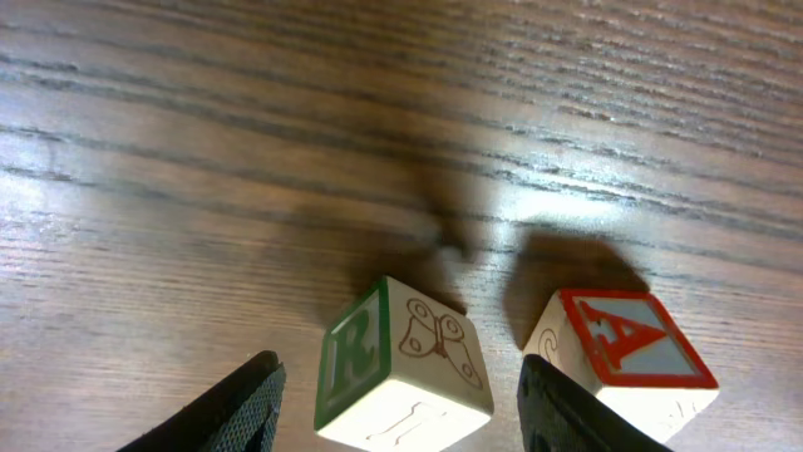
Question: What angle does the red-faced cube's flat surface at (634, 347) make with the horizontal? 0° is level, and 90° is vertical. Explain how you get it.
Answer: Normal (right, down, forward): (0.11, -0.79, -0.61)
Up: (0.06, 0.60, -0.80)
Result: 89 degrees.

